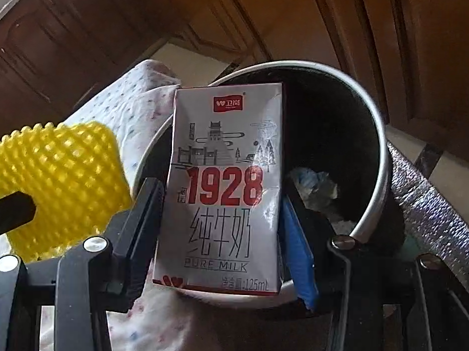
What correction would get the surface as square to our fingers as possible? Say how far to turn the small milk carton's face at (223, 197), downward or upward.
Turn it down by 41°.
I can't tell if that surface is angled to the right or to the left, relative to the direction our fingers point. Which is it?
Left.
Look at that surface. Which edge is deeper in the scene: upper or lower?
Upper.
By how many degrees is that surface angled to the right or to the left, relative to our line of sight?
Left by 14°.
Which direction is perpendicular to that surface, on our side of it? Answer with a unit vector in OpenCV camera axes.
(-0.20, -0.22, -0.95)
